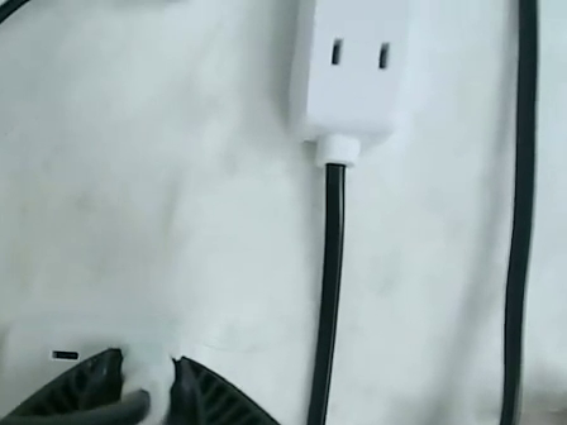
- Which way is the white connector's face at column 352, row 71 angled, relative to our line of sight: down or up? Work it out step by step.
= Normal (right, down, forward): (0.15, -0.10, -0.98)
Result: Up.
